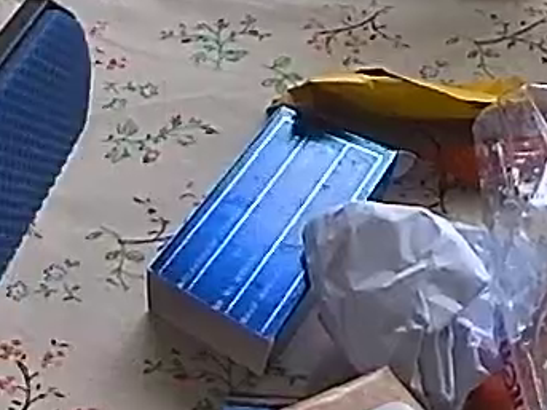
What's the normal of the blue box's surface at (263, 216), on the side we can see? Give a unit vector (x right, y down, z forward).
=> (-0.06, -0.66, -0.75)
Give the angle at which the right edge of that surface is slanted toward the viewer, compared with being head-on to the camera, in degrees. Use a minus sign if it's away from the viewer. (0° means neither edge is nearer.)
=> 5
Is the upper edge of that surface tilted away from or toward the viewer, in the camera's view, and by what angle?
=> 40° away.
